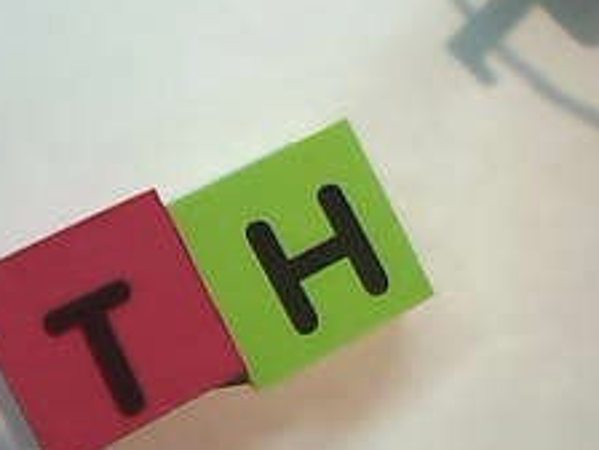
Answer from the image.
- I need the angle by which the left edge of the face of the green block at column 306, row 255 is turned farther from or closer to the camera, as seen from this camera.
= 6° closer.
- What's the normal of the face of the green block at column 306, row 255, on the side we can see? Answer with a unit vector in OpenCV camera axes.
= (0.09, -0.07, -0.99)
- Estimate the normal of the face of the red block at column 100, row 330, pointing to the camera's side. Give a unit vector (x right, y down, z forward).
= (0.09, -0.10, -0.99)
